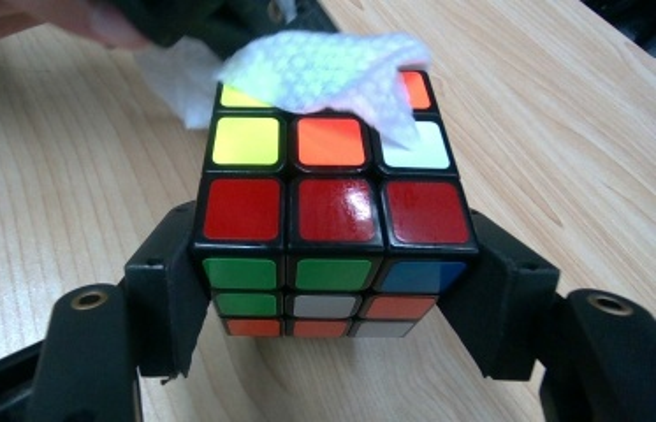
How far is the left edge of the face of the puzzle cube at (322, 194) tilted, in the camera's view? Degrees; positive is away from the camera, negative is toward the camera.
-8

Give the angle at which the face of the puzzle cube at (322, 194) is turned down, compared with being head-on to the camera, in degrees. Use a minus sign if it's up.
-34

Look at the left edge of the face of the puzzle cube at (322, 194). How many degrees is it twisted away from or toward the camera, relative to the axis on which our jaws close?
Toward by 1°.

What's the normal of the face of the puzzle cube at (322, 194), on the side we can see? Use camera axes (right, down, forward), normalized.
[0.12, -0.51, -0.85]

